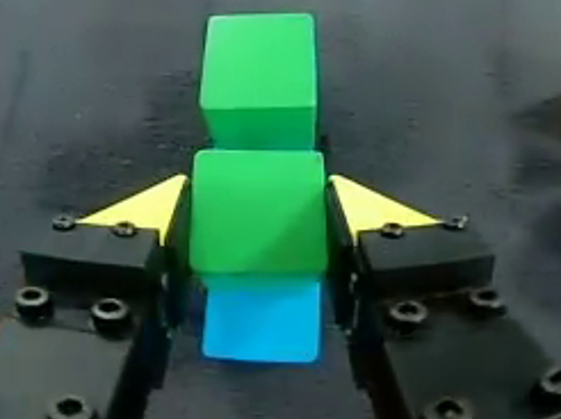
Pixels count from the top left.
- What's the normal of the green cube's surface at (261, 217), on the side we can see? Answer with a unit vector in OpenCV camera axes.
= x=0.01, y=-0.24, z=-0.97
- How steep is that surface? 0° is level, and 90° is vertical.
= 3 degrees
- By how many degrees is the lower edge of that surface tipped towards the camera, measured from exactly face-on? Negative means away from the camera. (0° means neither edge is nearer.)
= 13
